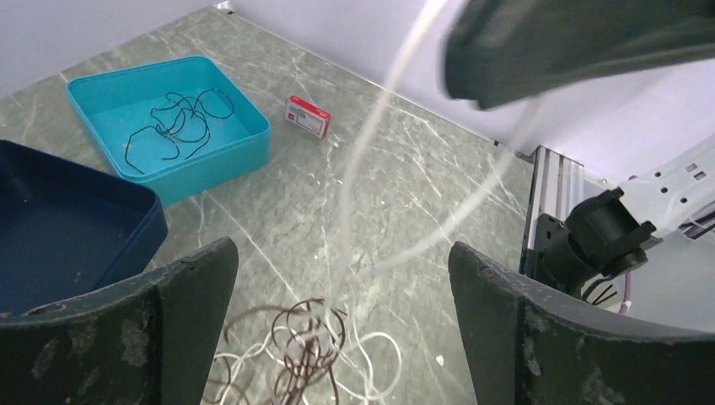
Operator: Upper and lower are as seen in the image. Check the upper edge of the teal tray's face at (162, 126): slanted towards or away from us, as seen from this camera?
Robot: away from us
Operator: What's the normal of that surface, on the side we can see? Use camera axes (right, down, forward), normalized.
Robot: [0.26, -0.59, -0.77]
